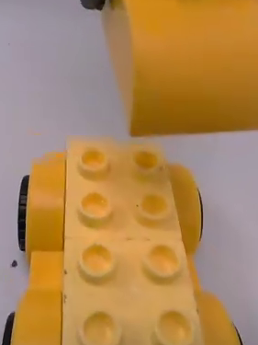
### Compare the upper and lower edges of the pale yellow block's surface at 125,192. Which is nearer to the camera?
The lower edge

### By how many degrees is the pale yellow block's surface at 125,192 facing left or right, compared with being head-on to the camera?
6° right

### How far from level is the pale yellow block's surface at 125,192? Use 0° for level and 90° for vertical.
5°

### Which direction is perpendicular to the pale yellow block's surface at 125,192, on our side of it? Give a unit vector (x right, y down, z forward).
(0.09, -0.60, -0.80)

